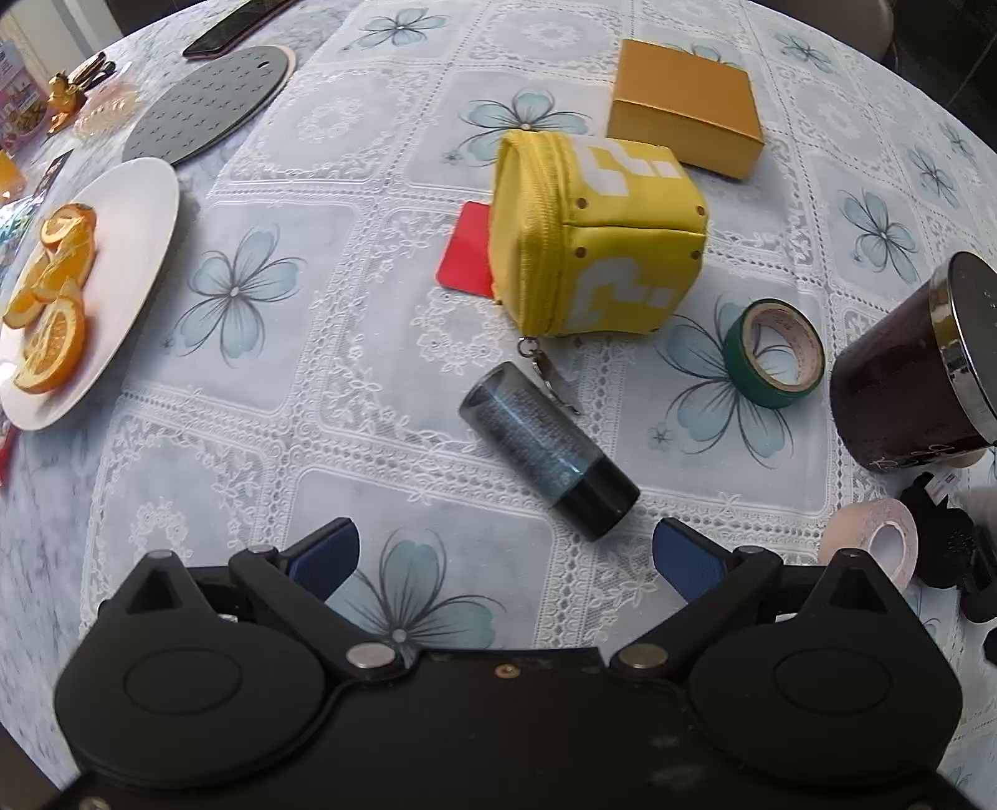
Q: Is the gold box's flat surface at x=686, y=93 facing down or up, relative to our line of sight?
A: Up.
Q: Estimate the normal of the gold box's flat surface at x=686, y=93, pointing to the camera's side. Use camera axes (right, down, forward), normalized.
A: x=-0.03, y=-0.28, z=-0.96
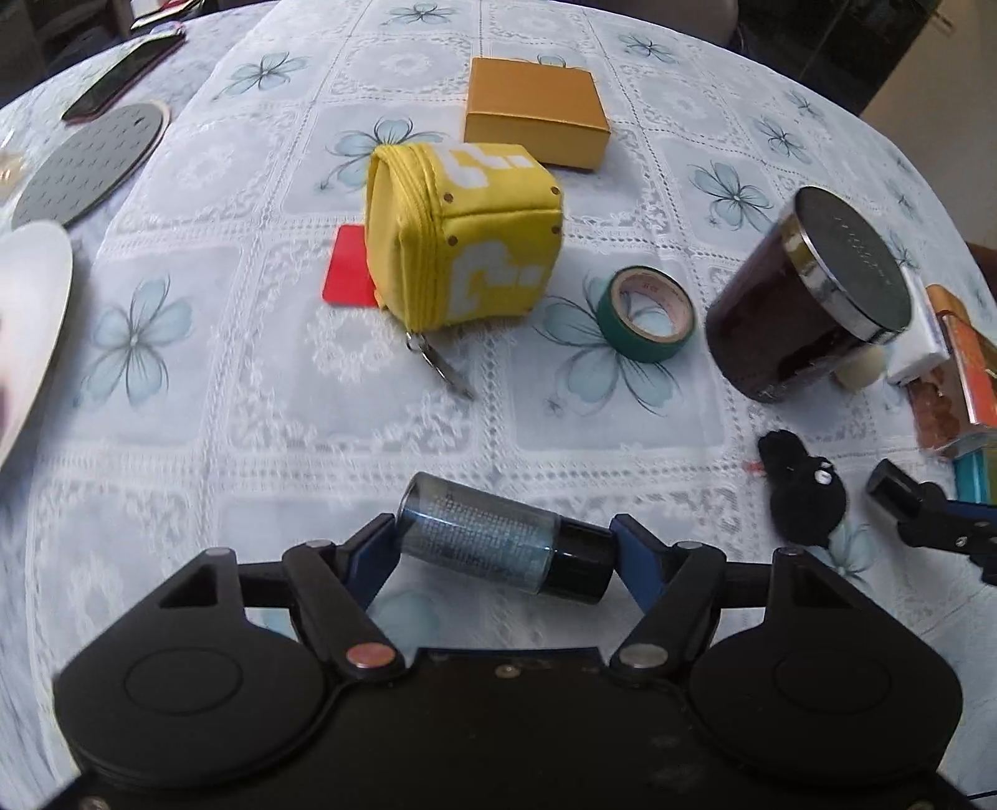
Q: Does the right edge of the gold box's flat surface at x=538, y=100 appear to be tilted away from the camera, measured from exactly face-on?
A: Yes.
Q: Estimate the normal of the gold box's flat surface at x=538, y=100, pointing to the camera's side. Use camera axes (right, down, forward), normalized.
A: x=0.13, y=-0.36, z=-0.92
